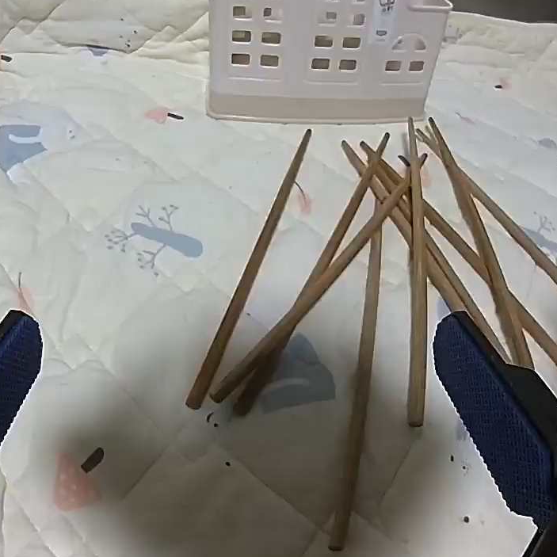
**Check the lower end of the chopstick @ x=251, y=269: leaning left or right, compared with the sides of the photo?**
left

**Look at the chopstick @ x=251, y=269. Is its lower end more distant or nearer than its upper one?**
nearer

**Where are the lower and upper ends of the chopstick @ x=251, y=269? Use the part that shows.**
x=190, y=408 and x=309, y=128

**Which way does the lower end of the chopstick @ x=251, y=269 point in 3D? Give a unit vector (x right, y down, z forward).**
[-0.27, 0.74, -0.62]

